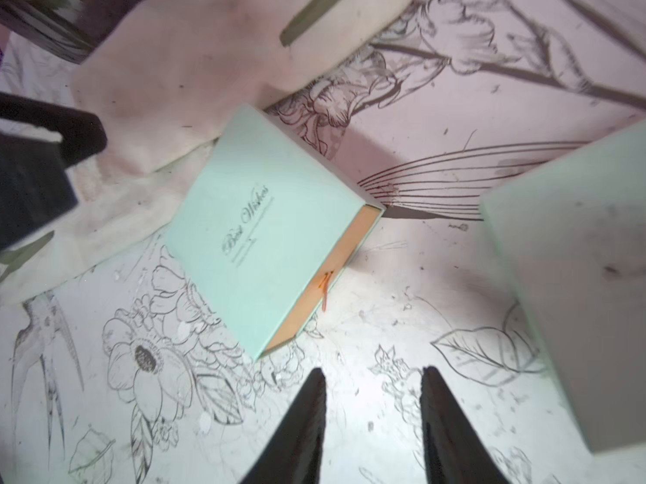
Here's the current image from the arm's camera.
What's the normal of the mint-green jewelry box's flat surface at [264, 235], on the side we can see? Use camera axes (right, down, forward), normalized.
[-0.46, -0.01, -0.89]
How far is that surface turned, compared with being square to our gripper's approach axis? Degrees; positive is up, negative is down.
31
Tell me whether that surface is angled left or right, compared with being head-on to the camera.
Left.
